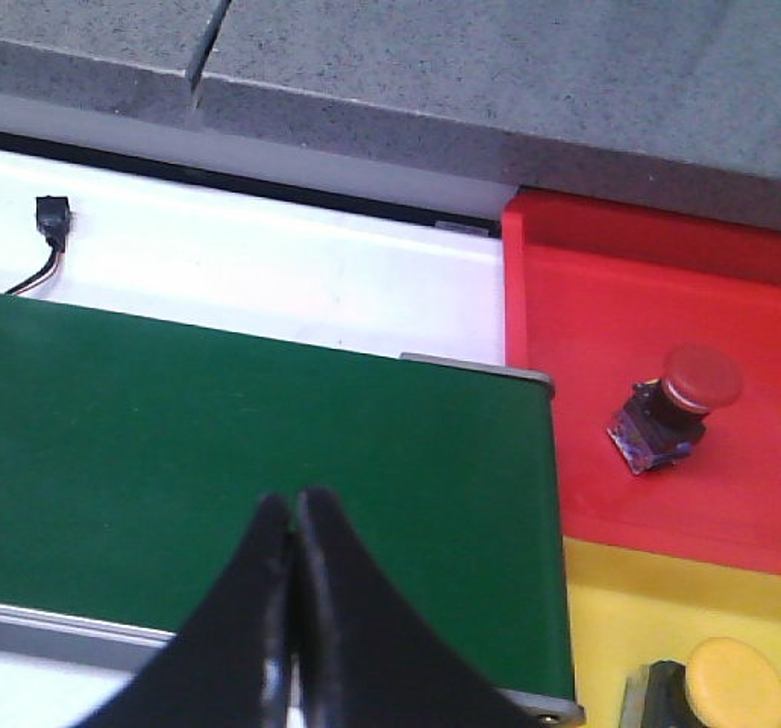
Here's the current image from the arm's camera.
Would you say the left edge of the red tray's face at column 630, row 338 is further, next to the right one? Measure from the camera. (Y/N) N
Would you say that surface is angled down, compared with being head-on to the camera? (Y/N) N
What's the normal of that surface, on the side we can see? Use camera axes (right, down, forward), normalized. [0.20, -0.58, -0.79]
